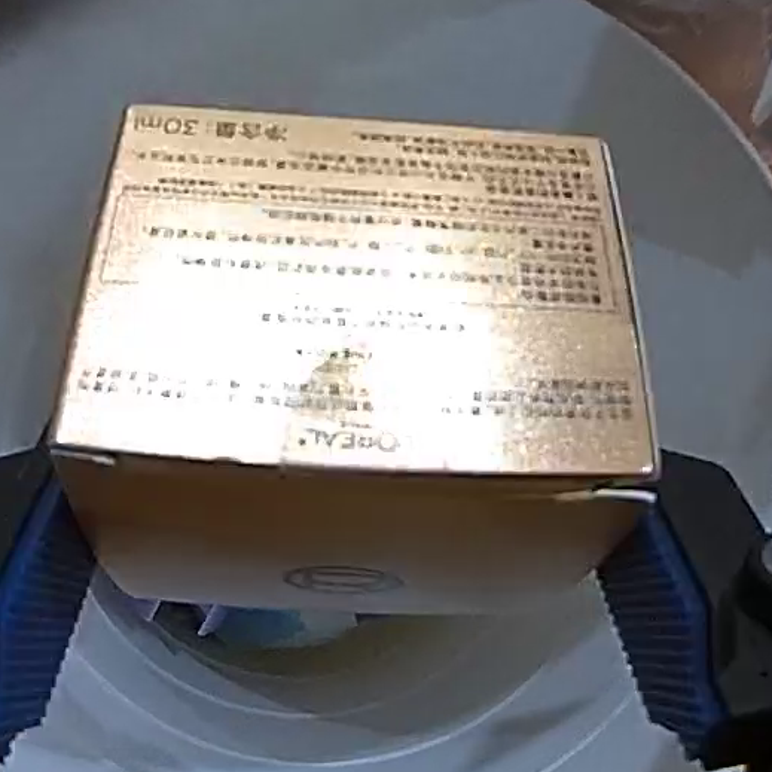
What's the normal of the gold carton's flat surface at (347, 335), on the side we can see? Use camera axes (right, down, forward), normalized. [0.13, -0.42, -0.90]
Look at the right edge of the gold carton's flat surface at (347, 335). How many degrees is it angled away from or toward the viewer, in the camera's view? away from the viewer by 6°
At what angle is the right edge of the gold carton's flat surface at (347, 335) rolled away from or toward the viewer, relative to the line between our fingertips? away from the viewer by 4°
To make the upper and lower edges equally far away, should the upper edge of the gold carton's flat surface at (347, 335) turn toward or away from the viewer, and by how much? turn it toward the viewer by 28°
